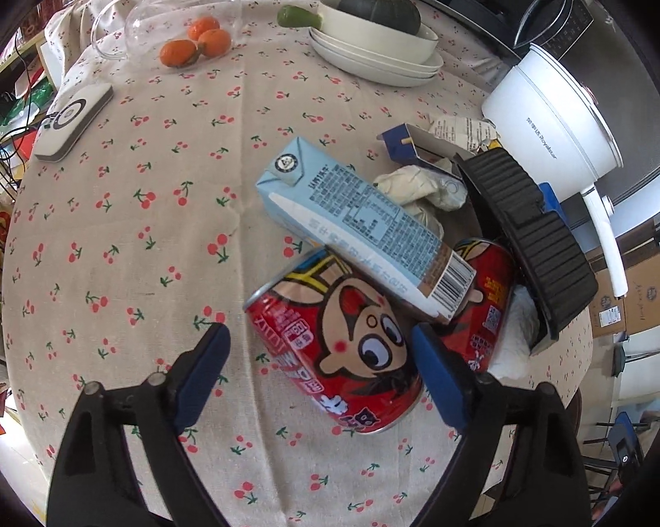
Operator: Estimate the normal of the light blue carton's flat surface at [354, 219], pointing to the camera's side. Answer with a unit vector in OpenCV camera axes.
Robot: x=0.19, y=-0.16, z=-0.97
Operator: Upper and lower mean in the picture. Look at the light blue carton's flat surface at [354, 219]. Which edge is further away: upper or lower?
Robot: Upper
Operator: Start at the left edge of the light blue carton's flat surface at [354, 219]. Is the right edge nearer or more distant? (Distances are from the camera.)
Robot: More distant
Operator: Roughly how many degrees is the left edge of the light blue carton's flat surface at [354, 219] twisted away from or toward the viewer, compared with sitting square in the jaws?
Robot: Toward by 8 degrees
